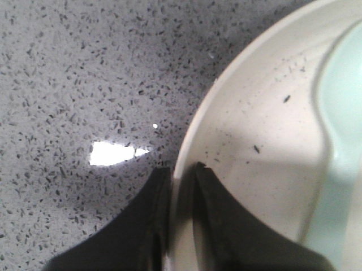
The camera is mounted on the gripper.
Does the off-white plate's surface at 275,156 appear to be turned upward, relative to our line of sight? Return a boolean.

false

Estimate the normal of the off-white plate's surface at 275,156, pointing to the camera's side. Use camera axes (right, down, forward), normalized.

[0.00, 0.15, -0.99]

